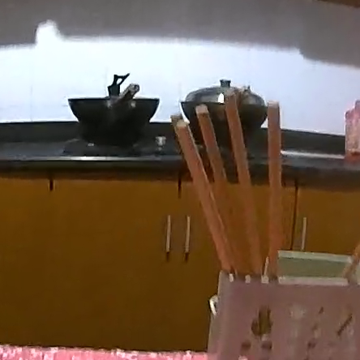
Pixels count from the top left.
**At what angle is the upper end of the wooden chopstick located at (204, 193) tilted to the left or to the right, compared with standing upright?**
to the left by 21°

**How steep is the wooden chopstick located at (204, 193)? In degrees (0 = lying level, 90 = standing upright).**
61°

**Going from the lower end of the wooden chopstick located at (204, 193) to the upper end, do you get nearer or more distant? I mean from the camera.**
nearer

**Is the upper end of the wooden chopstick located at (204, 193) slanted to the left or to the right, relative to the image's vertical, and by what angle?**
to the left by 19°

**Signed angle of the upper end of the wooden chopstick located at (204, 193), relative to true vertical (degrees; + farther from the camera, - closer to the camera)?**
-22

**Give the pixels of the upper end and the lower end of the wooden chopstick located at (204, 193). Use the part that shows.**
(176, 114) and (230, 273)

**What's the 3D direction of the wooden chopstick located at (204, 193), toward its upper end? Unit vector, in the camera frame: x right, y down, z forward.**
[-0.30, -0.85, -0.44]

